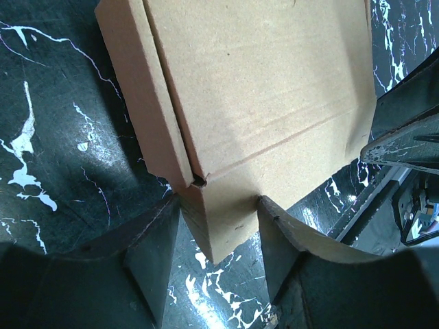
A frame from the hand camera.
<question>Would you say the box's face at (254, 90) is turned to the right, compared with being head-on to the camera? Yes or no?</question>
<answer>Yes</answer>
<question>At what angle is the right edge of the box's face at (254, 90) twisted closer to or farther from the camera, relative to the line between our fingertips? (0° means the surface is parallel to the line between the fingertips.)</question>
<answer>35° farther from the camera</answer>
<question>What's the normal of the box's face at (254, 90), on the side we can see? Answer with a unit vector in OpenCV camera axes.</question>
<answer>x=0.58, y=0.04, z=-0.82</answer>
